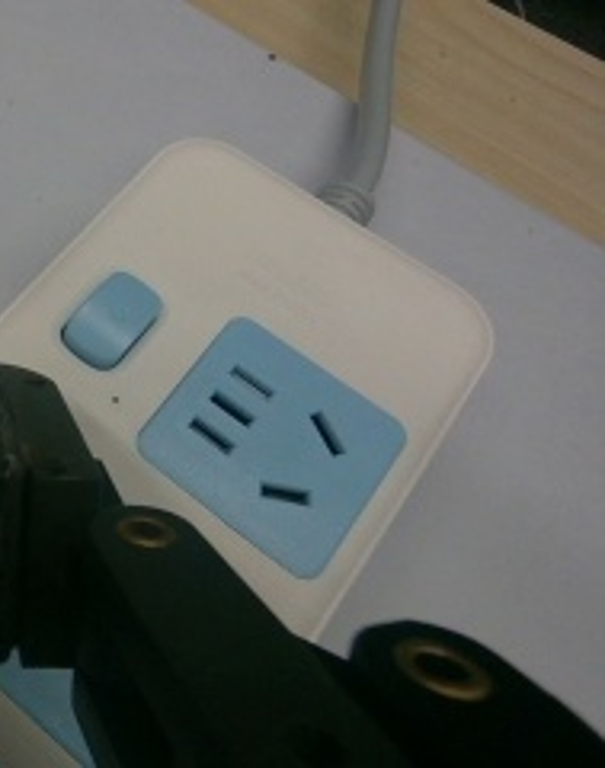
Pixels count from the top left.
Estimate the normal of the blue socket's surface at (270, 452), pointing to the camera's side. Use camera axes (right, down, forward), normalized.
(0.44, -0.39, -0.80)
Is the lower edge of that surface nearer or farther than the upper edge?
Nearer
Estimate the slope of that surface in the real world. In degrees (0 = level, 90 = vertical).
0 deg
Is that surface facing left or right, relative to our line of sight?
Right
